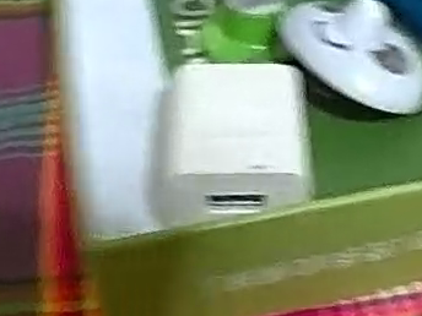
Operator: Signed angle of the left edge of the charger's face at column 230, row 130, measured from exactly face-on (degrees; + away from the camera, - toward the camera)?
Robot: -2
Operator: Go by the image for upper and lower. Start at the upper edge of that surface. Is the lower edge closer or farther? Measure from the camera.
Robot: closer
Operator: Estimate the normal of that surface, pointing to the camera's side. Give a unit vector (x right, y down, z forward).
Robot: [0.00, -0.72, -0.70]
